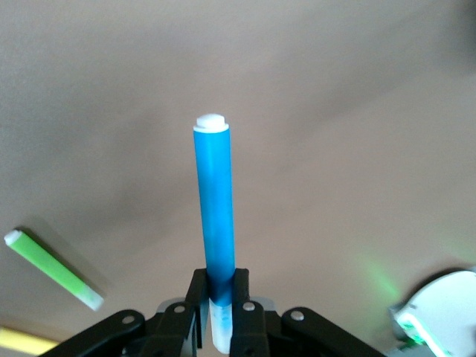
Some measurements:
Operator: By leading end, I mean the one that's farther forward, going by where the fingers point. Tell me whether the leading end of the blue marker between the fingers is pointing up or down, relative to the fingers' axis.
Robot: Down
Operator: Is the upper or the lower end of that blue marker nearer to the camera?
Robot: Upper
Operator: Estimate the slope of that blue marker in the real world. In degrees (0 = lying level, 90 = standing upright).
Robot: 10 deg
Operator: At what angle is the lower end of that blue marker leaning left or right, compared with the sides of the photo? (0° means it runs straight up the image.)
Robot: 3 deg right
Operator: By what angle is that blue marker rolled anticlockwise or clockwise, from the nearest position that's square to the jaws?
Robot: 0 deg
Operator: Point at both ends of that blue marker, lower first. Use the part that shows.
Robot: (224, 353) and (212, 114)
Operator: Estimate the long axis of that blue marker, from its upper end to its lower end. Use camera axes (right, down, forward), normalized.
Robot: x=0.01, y=0.92, z=0.39
